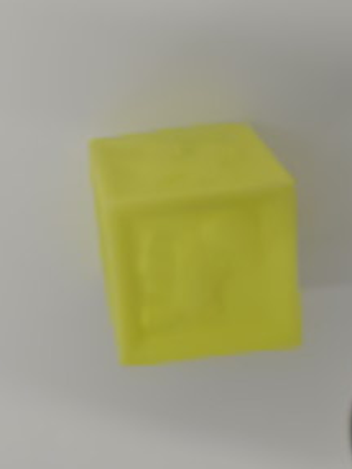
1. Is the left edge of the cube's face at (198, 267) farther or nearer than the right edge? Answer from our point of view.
Nearer.
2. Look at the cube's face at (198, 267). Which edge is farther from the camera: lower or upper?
The lower edge.
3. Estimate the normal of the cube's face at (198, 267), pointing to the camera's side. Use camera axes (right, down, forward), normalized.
(0.17, 0.41, -0.89)
